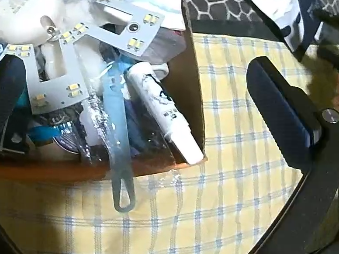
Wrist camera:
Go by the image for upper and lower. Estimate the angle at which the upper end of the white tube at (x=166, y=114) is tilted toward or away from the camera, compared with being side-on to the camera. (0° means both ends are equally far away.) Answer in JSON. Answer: {"direction": "away", "degrees": 17}
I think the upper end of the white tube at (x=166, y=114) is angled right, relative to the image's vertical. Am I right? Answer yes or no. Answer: No.
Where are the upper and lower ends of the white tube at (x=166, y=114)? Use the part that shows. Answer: (x=135, y=64) and (x=197, y=163)
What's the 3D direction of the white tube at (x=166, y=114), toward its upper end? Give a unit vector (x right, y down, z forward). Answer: (-0.50, -0.84, 0.23)
